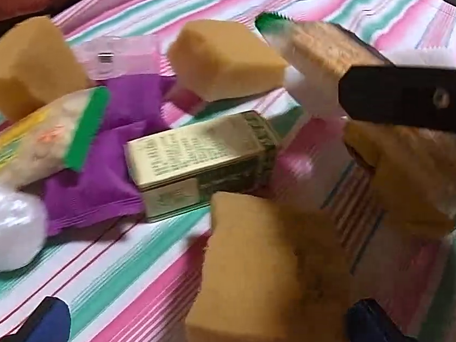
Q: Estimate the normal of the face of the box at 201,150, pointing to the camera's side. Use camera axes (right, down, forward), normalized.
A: (0.05, -0.61, -0.79)
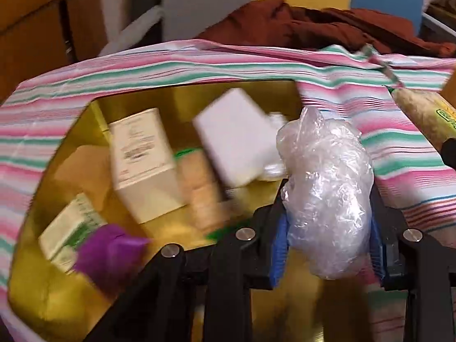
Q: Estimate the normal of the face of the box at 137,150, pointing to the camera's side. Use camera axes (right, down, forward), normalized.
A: (-0.15, -0.66, -0.73)
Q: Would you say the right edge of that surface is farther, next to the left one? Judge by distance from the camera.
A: no
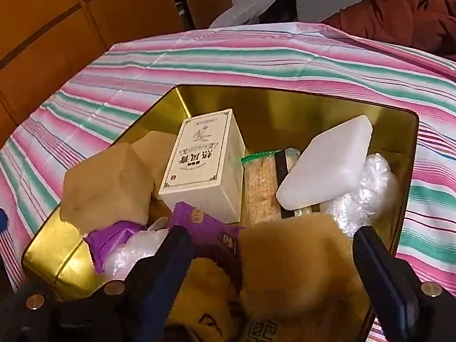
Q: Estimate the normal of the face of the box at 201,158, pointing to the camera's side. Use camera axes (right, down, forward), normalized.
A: (-0.31, -0.67, -0.67)
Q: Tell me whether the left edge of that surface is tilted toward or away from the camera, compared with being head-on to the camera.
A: away
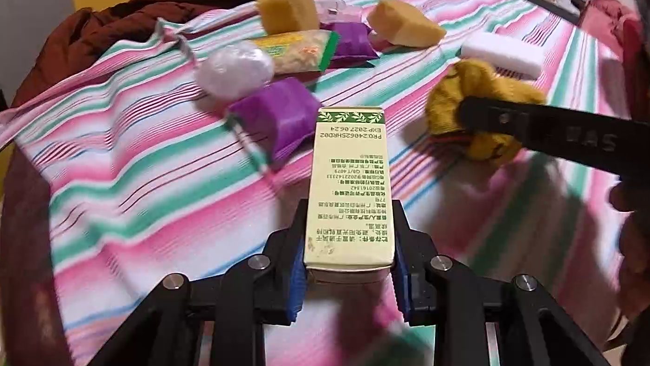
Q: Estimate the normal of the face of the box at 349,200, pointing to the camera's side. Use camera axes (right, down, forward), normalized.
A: (-0.02, -0.51, -0.86)
